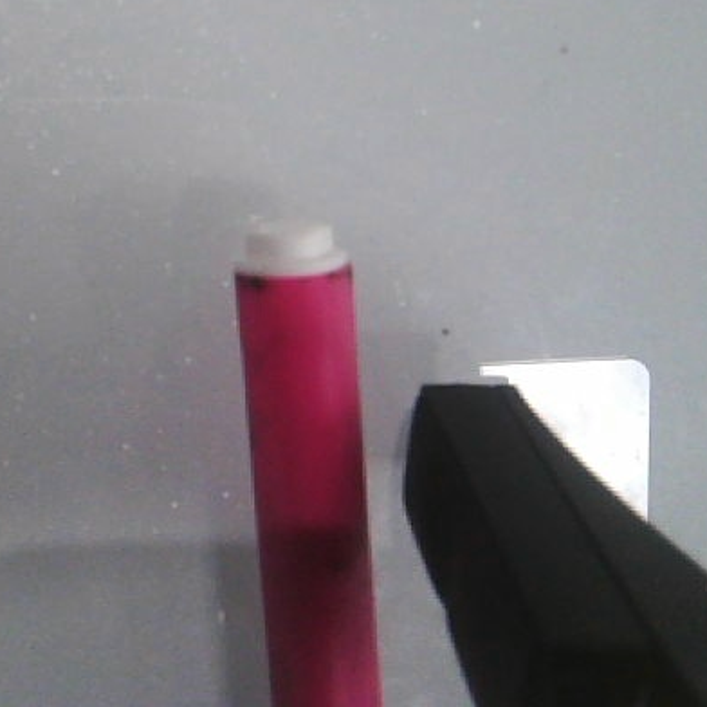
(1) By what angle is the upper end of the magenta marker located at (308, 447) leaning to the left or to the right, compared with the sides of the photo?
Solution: Left by 5°.
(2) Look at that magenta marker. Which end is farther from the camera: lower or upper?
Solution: Lower.
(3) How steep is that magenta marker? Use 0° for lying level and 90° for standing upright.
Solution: 4°.
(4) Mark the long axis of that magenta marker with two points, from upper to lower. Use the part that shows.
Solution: (290, 222) and (330, 706)
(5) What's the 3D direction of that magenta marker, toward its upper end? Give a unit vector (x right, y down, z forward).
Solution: [-0.06, -0.95, -0.31]
